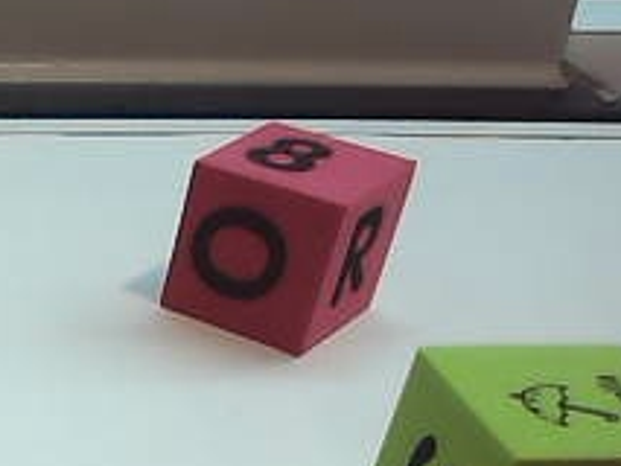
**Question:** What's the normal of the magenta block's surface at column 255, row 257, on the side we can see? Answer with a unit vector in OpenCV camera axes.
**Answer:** [-0.40, 0.25, -0.88]

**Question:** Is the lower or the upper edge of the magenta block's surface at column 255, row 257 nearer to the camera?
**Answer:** Upper.

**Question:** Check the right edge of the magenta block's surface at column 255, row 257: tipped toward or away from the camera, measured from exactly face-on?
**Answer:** Toward.

